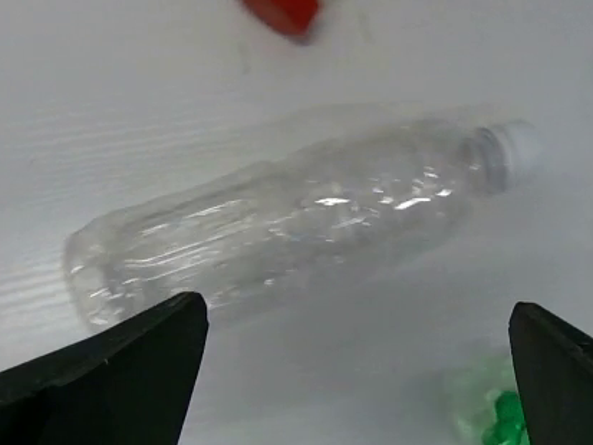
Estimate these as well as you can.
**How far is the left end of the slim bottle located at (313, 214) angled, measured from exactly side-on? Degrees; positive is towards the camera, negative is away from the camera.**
7

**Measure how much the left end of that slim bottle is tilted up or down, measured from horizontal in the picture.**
18 degrees down

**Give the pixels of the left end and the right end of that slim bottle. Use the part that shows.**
(69, 291) and (540, 142)

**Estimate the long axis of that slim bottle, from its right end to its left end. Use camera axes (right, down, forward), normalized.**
[-0.95, 0.31, -0.08]

